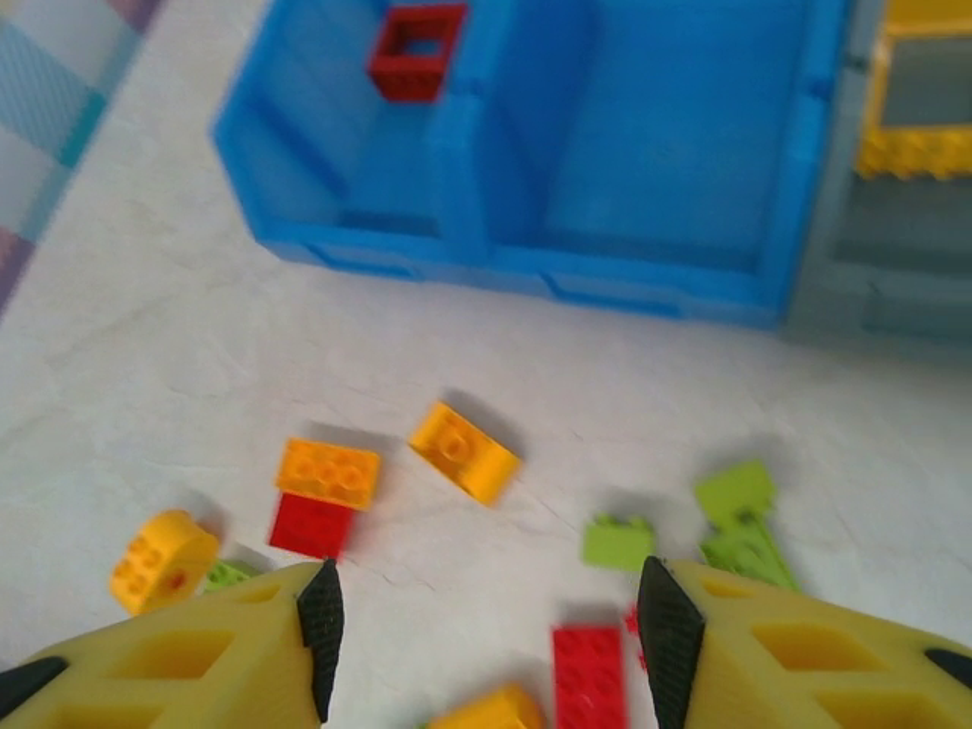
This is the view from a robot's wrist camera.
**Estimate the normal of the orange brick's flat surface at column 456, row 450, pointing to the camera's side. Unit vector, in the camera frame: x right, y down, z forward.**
x=-0.38, y=-0.29, z=-0.88

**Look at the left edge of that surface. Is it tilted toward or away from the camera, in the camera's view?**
Away from the camera

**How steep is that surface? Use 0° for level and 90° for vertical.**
4°

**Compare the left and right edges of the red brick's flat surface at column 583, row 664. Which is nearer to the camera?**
The right edge

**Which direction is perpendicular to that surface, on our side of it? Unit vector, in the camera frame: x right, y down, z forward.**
x=-0.29, y=-0.32, z=-0.90

